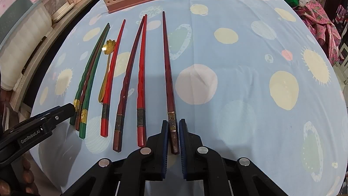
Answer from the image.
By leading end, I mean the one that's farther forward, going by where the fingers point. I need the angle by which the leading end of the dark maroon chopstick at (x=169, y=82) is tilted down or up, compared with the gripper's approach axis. up by 45 deg
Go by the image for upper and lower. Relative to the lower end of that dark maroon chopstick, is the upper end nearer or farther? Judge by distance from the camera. farther
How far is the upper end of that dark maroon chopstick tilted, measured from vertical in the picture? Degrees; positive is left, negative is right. 5
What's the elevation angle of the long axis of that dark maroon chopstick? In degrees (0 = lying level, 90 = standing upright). 1 deg
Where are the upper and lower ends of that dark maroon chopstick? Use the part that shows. (x=163, y=11) and (x=175, y=154)
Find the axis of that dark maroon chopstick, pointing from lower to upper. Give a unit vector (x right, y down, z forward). x=-0.09, y=-0.88, z=0.46
